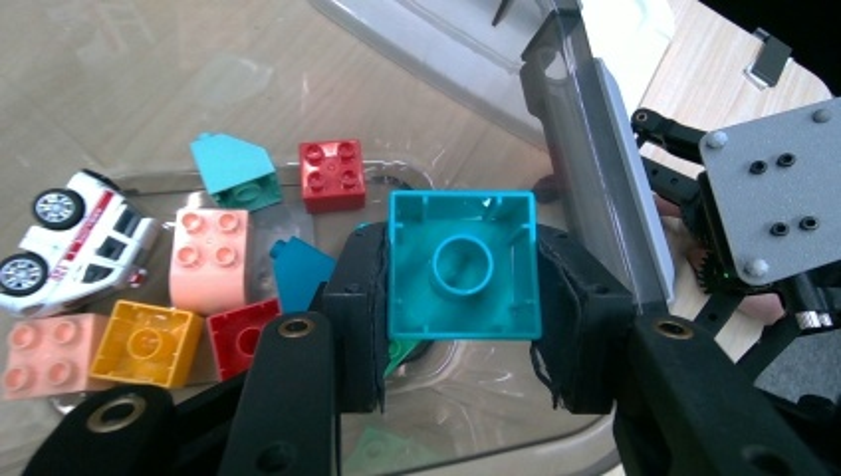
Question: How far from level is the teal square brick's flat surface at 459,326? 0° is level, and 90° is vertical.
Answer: 9 degrees

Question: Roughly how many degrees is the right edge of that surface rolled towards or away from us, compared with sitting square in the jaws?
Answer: away from us by 1 degree

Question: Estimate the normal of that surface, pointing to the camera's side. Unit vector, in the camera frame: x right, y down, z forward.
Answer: x=0.01, y=-0.26, z=-0.96

